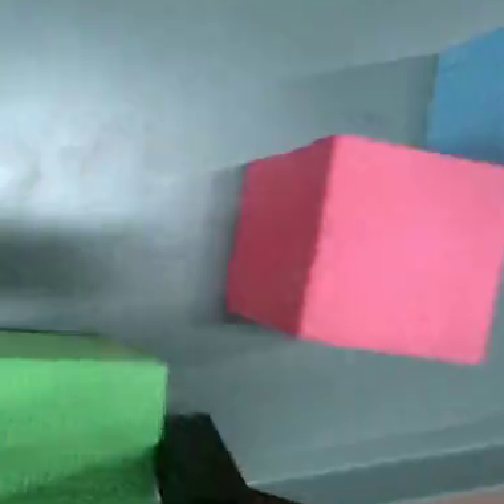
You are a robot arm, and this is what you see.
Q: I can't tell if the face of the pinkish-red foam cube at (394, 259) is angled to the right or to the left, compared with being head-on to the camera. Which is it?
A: to the right
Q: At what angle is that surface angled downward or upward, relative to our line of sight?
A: 5 degrees downward
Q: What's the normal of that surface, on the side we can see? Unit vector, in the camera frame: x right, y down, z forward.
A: [0.40, 0.06, -0.91]
